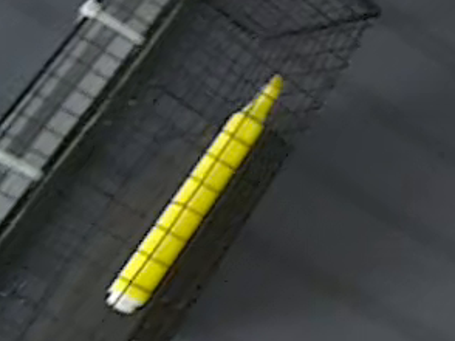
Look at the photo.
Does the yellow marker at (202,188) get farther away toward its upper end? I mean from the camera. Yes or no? Yes
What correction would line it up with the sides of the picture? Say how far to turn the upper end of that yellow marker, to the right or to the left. Turn it left by 35°
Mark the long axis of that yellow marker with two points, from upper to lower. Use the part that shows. (280,77) and (116,310)
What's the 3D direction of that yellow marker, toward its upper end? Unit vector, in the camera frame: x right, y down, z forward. [0.53, -0.82, 0.23]
